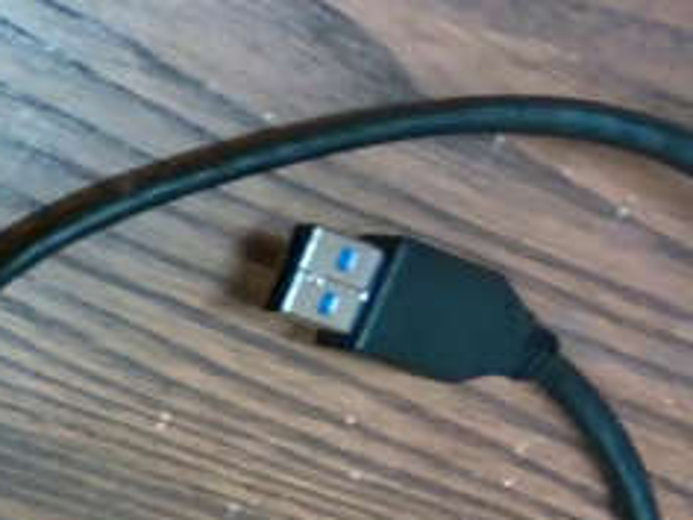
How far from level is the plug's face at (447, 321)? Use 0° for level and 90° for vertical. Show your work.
Normal (right, down, forward): x=0.66, y=0.16, z=-0.73
Up: x=0.57, y=0.13, z=-0.81
Result: 7°
